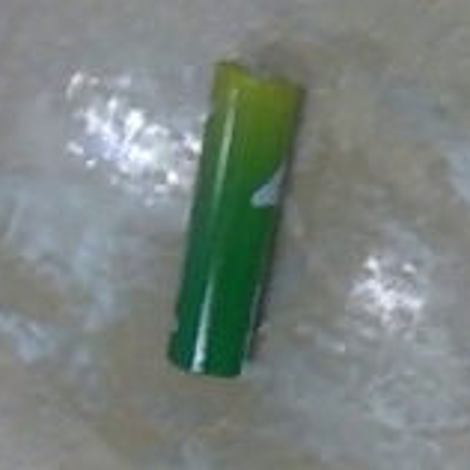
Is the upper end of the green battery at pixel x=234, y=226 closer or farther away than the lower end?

Closer

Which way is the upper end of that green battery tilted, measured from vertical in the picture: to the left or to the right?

To the right

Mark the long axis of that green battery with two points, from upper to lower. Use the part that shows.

x=262, y=71 and x=207, y=374

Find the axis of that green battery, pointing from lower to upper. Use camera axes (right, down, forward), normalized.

[0.21, -0.95, -0.22]

